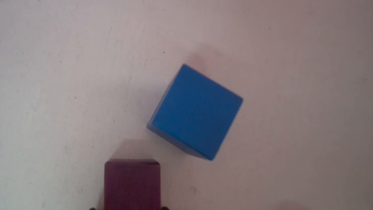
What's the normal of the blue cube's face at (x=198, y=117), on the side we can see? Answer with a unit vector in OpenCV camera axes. x=0.28, y=-0.18, z=-0.94
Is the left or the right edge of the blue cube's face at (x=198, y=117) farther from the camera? right
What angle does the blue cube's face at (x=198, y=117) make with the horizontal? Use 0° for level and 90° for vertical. 1°
